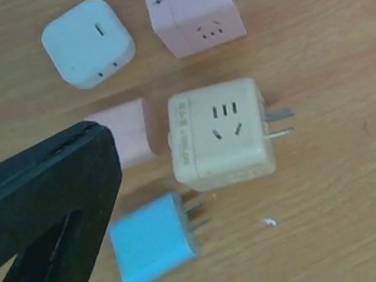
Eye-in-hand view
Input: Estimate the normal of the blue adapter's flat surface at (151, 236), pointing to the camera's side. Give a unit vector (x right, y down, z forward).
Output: (-0.31, -0.23, -0.92)
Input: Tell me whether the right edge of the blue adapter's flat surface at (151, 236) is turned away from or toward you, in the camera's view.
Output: toward me
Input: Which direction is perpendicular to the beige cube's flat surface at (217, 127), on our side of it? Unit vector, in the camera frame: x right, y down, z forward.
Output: (-0.29, -0.21, -0.93)
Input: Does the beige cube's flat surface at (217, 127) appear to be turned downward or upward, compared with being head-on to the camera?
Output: upward
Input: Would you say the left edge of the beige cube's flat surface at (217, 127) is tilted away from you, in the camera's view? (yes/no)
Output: yes
